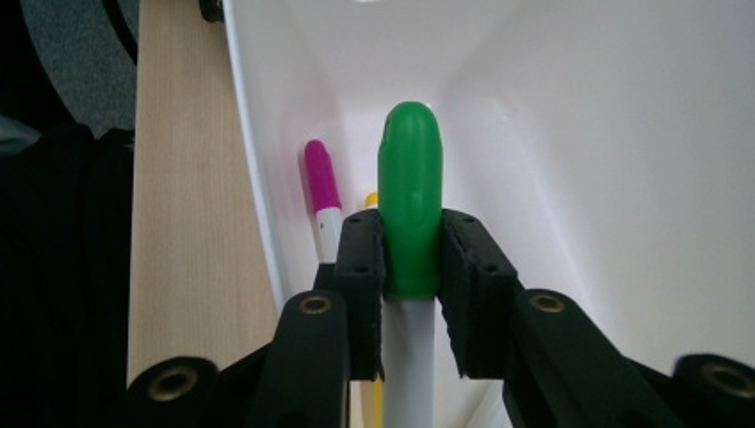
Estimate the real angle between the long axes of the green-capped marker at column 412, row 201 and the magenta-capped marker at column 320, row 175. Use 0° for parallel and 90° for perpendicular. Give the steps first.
Ends: upper column 417, row 102; lower column 407, row 298
Axis, lower to upper (right, down, forward): [0.05, -1.00, -0.01]
Other ends: upper column 312, row 139; lower column 327, row 210
Other axis, lower to upper: [-0.24, -0.93, 0.30]
Result: 24°
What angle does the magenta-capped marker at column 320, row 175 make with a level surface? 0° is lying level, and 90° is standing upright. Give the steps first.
Ends: lower column 327, row 210; upper column 312, row 139
Axis, upper to lower (right, down, forward): [0.24, 0.93, -0.30]
Up: [0.09, -0.31, -0.95]
Result: 1°
